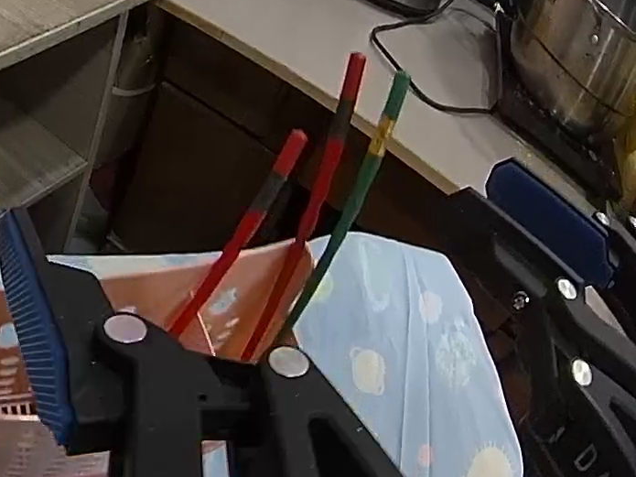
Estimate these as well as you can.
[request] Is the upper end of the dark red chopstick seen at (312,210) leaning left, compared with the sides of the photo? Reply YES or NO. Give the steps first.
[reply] Ends: upper (359,52); lower (244,359)
Result: NO
